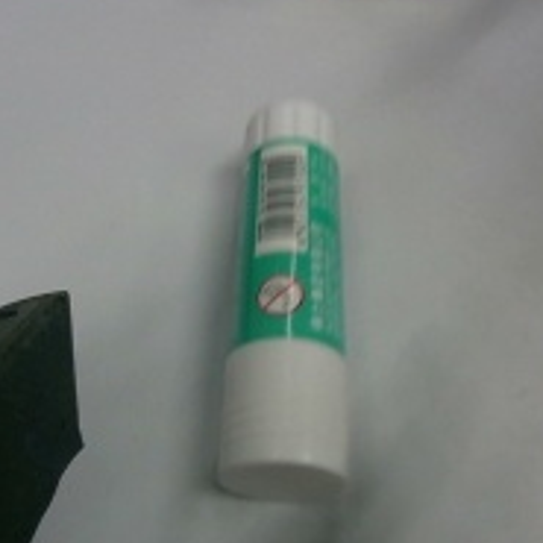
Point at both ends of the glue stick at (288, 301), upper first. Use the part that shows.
(286, 101) and (290, 500)

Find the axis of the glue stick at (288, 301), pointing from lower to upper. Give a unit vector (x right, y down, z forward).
[0.01, -0.83, 0.55]

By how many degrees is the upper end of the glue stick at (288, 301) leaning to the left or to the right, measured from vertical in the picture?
0 degrees

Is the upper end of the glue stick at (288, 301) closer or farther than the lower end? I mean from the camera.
farther

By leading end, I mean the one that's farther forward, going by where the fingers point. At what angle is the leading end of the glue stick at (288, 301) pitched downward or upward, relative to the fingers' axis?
up by 41 degrees

